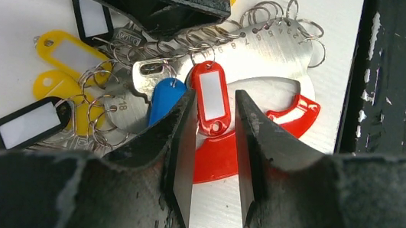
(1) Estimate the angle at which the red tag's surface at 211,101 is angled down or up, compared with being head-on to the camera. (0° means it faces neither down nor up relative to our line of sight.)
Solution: 0°.
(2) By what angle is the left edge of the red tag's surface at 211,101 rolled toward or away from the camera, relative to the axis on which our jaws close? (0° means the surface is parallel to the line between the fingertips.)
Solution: Toward by 16°.
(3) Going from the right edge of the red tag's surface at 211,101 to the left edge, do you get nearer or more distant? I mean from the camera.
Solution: Nearer.
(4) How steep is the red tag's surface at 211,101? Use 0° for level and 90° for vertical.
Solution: 11°.
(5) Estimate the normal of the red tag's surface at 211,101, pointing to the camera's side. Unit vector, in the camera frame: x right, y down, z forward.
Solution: (0.23, 0.03, -0.97)
